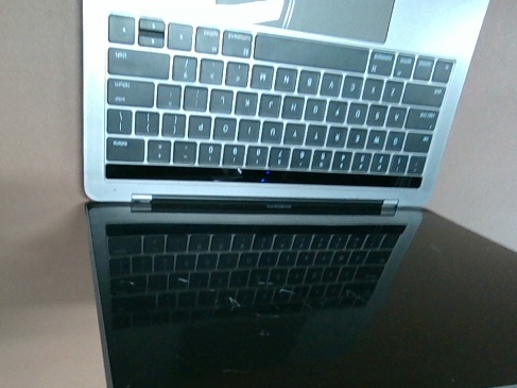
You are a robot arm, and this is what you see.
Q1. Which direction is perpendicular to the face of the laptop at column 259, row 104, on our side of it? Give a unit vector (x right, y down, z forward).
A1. [0.42, 0.23, -0.88]

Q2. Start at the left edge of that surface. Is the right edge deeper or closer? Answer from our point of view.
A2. Deeper

